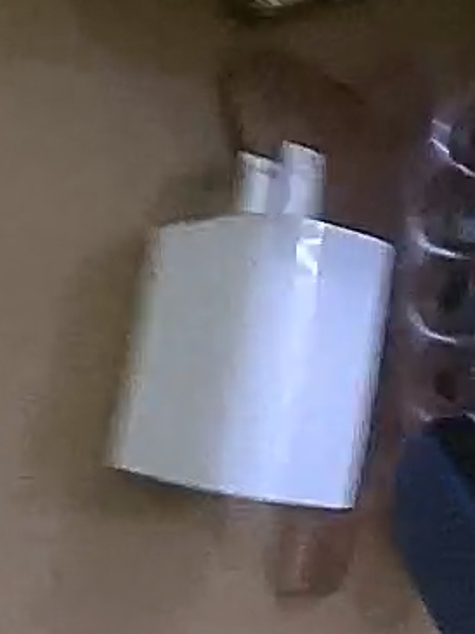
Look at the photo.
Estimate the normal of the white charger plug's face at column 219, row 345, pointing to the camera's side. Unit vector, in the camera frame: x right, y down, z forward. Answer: (-0.71, -0.17, -0.69)
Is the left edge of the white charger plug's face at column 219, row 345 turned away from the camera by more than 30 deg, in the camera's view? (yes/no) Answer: yes
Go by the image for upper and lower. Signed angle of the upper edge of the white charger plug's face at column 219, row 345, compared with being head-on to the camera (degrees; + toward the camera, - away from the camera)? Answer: -13
